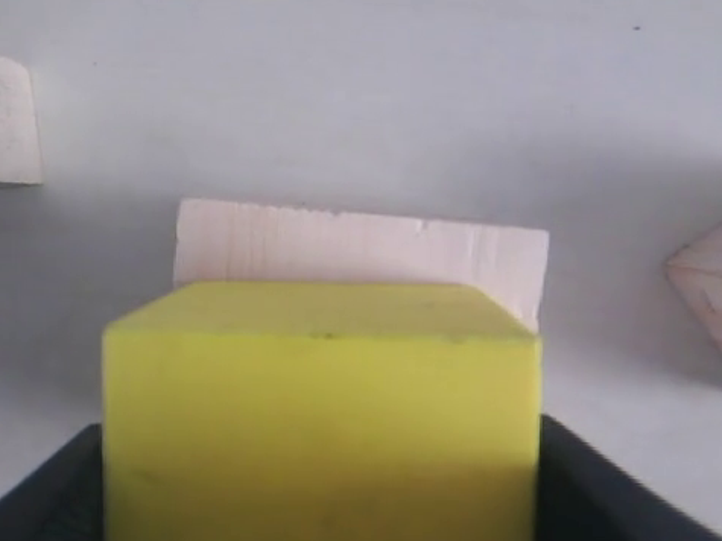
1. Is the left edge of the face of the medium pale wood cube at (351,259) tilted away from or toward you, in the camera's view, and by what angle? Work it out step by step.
Normal (right, down, forward): x=-0.03, y=0.04, z=-1.00
Result: 2 deg away
